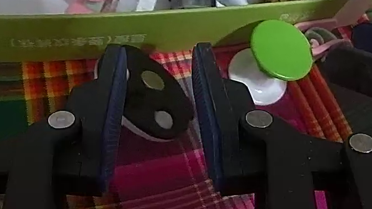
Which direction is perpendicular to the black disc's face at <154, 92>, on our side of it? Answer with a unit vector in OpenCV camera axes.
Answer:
[0.59, -0.35, -0.72]
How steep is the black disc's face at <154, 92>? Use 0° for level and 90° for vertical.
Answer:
20°
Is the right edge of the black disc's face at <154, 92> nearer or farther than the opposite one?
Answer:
farther
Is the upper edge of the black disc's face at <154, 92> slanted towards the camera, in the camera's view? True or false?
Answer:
false
